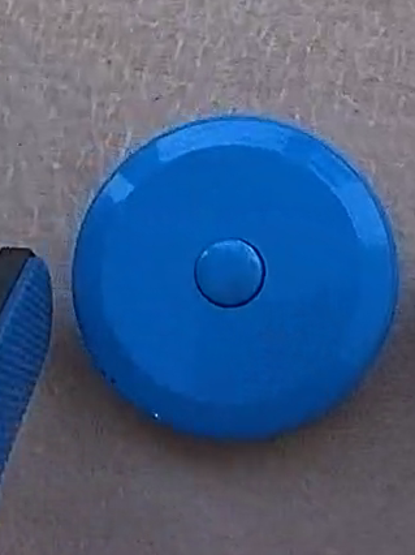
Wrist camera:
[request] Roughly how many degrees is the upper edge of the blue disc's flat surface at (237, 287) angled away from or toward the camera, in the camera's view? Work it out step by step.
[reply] Normal (right, down, forward): x=-0.12, y=0.03, z=-0.99
Result: toward by 2 degrees
